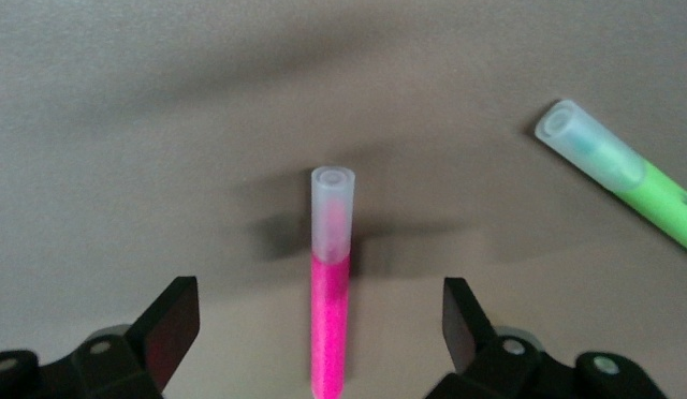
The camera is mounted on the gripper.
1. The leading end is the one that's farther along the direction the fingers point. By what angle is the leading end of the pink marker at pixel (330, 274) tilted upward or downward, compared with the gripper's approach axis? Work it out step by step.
Ends: lower (327, 398); upper (333, 167)
Axis, upper to lower (right, down, forward): [-0.03, 0.82, 0.57]
Fingers: [0.01, -0.21, 0.98]
Result: down by 68°
